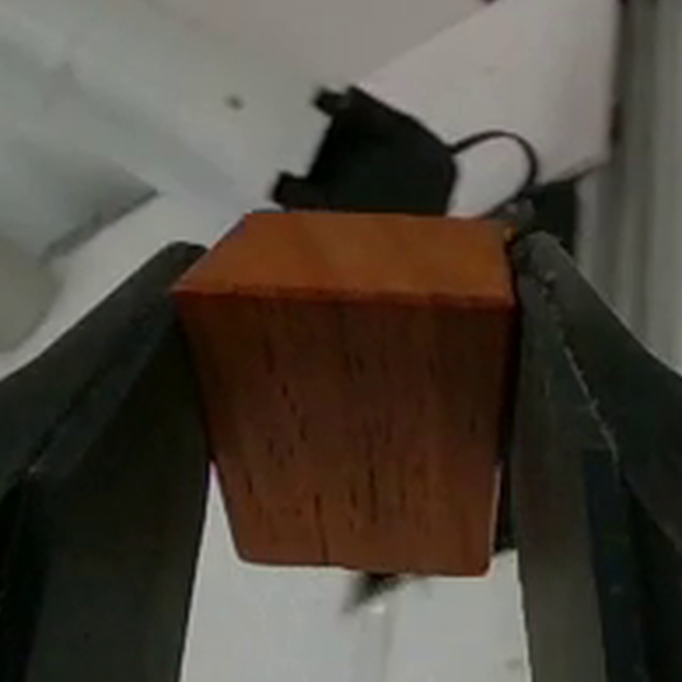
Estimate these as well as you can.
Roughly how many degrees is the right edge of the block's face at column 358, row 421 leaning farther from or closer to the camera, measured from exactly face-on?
7 degrees closer
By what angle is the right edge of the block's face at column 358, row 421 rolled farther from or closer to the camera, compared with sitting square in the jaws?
3 degrees closer
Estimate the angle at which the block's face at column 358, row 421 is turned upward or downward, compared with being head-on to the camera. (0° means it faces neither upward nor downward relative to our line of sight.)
47 degrees down
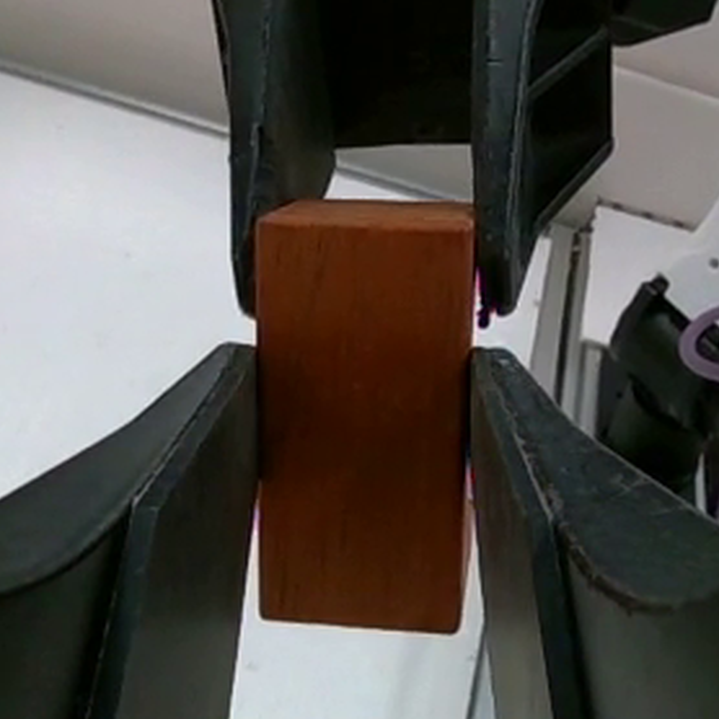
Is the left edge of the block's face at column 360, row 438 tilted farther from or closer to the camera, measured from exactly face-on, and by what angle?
8 degrees farther
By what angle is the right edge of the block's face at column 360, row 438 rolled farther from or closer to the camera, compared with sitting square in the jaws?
5 degrees closer
